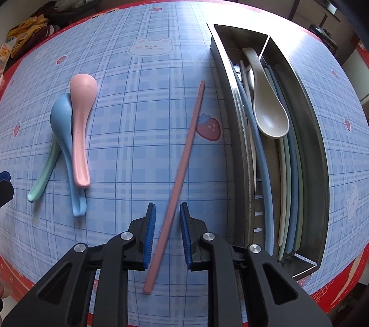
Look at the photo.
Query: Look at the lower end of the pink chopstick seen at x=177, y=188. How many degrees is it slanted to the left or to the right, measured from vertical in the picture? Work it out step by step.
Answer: Ends: lower x=146, y=293; upper x=203, y=80
Result: to the left by 15°
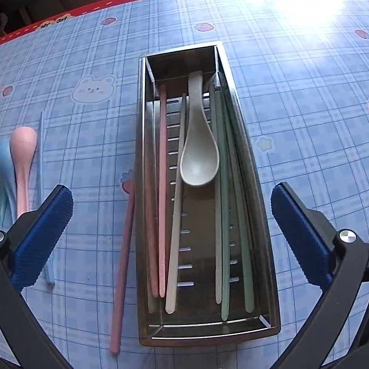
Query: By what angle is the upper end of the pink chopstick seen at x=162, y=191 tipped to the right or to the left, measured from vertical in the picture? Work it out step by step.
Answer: Ends: upper x=163, y=84; lower x=162, y=297
Result: 0°
